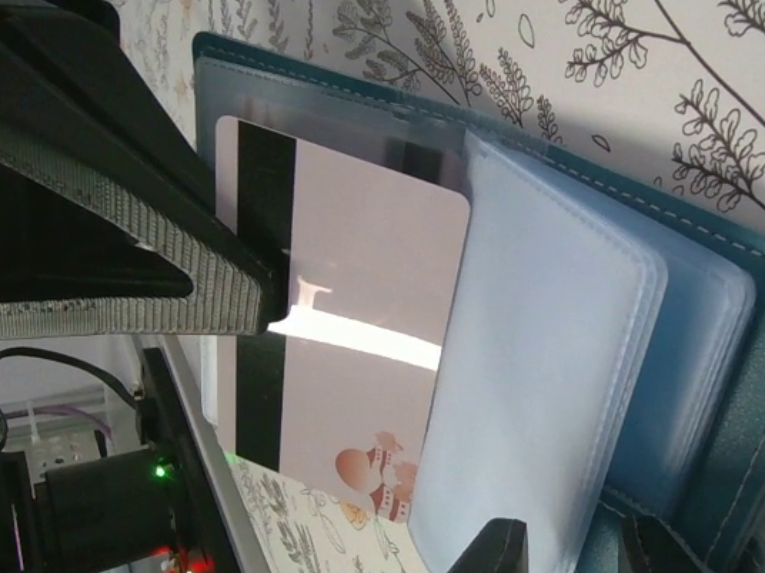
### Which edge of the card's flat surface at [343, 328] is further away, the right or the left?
the left edge

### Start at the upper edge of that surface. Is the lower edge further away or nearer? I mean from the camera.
further away

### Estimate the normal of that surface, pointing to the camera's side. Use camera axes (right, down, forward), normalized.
x=-0.52, y=0.29, z=-0.80

